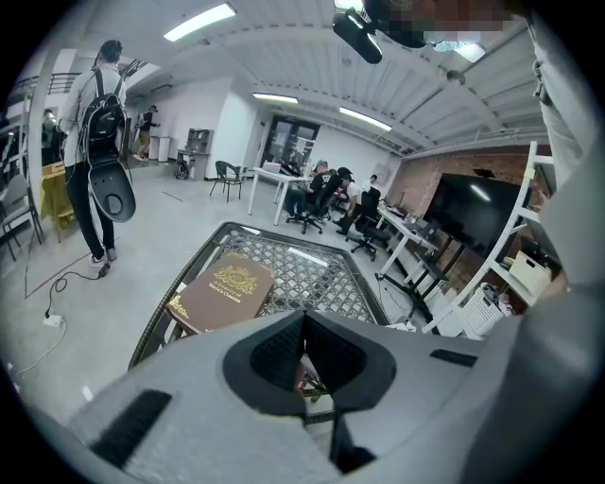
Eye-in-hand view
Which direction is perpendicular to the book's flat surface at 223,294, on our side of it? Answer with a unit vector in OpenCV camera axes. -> x=0.32, y=-0.82, z=-0.47
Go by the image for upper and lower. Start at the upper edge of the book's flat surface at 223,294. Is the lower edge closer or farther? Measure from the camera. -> Closer
